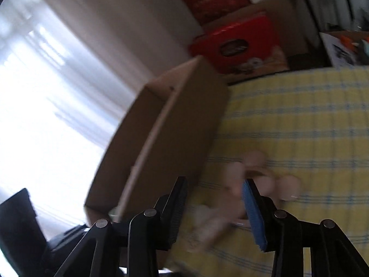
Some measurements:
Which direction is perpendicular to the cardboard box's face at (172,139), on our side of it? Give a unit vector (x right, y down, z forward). x=0.63, y=-0.02, z=-0.78
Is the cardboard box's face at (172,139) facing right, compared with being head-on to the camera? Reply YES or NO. YES
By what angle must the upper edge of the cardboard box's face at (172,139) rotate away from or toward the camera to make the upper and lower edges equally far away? turn it toward the camera by 1 degree
